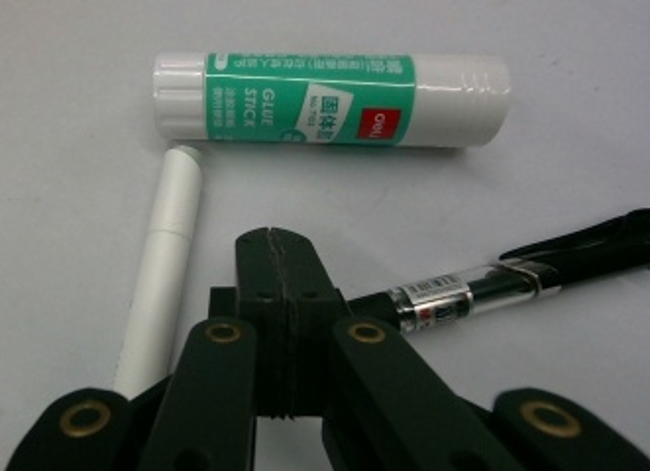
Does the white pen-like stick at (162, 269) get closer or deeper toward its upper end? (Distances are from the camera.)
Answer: deeper
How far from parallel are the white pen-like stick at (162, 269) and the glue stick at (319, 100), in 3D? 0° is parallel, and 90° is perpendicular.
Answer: 85°
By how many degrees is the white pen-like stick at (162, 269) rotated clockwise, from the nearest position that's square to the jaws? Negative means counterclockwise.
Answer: 11
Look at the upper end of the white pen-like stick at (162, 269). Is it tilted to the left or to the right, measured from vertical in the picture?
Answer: right
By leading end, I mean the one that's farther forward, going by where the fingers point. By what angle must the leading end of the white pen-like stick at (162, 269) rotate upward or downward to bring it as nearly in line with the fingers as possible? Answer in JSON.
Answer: {"turn": "down", "degrees": 52}
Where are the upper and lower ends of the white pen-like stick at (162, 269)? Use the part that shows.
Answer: (188, 147) and (135, 398)
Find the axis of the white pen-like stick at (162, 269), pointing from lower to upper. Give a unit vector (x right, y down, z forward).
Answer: [0.07, -0.93, 0.37]
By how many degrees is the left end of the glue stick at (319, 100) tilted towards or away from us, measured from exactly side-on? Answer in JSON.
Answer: {"direction": "towards", "degrees": 9}
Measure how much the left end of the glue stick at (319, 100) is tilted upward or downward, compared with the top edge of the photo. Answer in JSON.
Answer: {"direction": "up", "degrees": 2}
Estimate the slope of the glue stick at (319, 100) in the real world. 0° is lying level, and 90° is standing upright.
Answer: 0°
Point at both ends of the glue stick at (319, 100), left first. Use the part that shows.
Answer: (154, 96) and (507, 105)
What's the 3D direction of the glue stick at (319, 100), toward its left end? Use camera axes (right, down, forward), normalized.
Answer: [-0.99, -0.04, -0.16]
